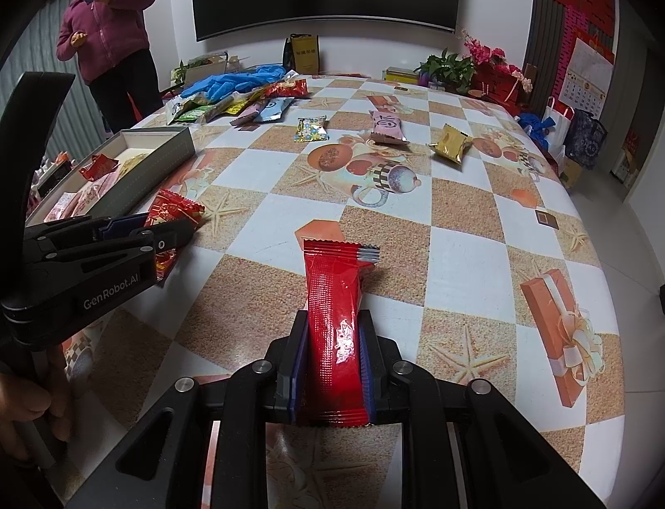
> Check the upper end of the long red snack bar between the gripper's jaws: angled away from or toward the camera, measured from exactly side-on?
away from the camera
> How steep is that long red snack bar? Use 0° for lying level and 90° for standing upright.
6 degrees
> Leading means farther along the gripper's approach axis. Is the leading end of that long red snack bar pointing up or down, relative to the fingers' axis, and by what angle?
43 degrees up
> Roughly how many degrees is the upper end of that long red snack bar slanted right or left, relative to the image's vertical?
0 degrees
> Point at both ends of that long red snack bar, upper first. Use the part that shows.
(334,240) and (334,426)
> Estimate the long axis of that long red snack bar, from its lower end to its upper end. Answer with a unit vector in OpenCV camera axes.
(0.01, -0.85, 0.53)
